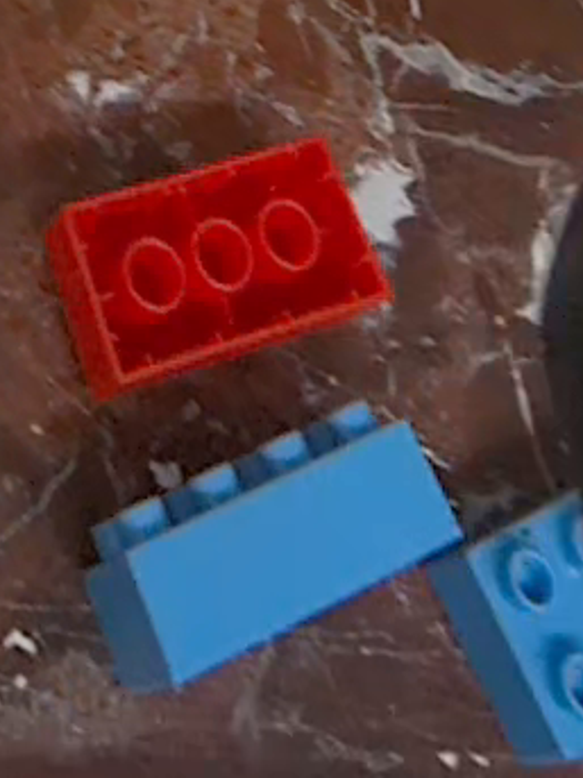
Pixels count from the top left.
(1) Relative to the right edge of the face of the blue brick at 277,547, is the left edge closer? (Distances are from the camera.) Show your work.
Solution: Normal (right, down, forward): (0.38, -0.19, -0.90)
Result: Yes
